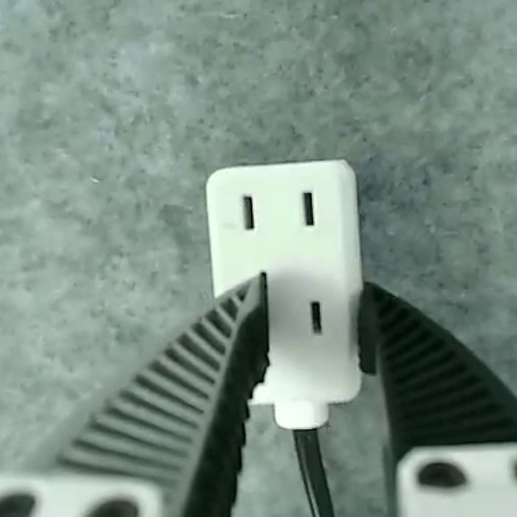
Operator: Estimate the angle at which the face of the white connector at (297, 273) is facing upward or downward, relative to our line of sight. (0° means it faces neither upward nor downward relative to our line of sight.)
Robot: 10° down
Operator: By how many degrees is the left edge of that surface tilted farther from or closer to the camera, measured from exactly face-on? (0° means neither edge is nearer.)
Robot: 11° farther
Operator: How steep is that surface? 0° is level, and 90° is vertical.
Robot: 8°
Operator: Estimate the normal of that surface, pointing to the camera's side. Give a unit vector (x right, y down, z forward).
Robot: [-0.25, 0.14, -0.96]
